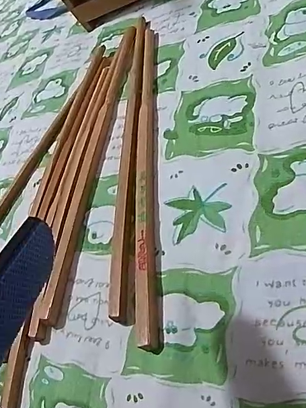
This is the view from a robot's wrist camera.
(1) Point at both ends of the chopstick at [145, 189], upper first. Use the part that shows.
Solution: [151, 28] and [148, 349]
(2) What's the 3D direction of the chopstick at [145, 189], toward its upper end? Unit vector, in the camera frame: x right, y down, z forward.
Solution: (0.00, -0.82, 0.57)
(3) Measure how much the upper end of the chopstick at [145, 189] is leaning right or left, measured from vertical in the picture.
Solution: 1 degree right
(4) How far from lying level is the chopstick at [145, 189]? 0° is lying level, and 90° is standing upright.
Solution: 1 degree
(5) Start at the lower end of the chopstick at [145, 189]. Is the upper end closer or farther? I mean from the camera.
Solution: Farther
